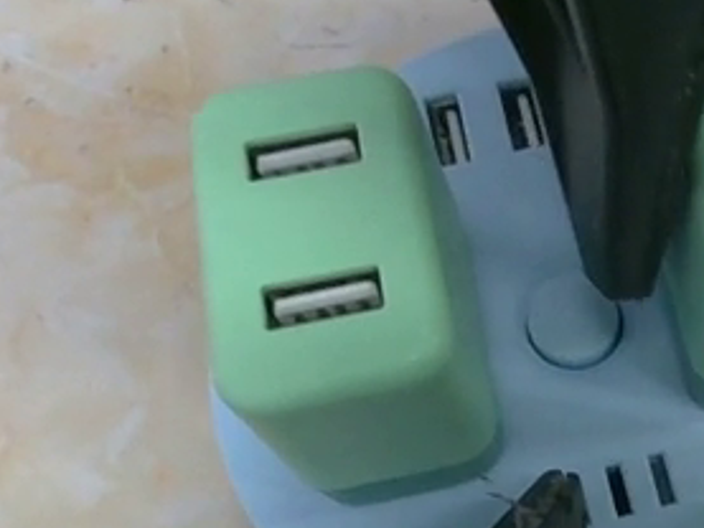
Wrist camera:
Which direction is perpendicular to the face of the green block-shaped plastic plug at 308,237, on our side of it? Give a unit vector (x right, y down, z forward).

[-0.22, -0.43, -0.88]

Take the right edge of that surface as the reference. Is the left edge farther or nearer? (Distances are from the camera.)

farther

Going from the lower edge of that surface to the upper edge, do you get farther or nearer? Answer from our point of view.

farther

